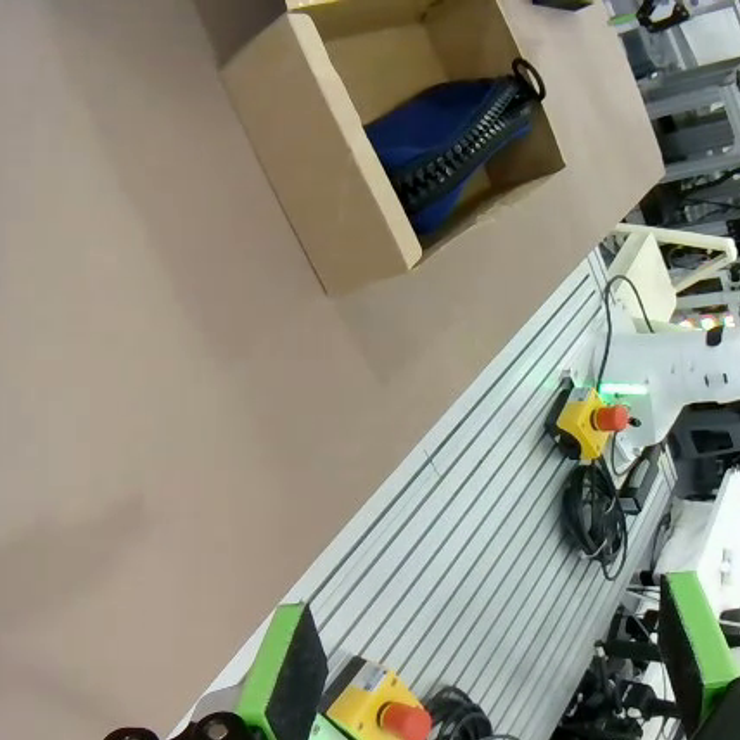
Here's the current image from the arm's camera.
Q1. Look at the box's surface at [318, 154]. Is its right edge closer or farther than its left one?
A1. closer

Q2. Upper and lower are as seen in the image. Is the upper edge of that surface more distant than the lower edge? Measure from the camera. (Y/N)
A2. N

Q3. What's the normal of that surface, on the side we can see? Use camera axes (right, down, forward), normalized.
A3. [-0.61, 0.54, -0.59]

